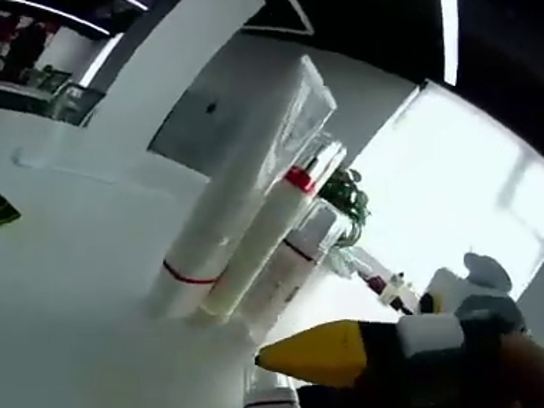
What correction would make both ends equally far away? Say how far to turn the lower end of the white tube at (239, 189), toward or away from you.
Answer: turn it 3 deg toward me
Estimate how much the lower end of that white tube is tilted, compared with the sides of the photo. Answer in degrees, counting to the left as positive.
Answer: 34
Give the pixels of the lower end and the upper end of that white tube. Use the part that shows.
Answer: (164, 318) and (330, 72)
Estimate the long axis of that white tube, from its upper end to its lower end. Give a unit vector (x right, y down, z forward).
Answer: x=-0.56, y=0.83, z=0.02
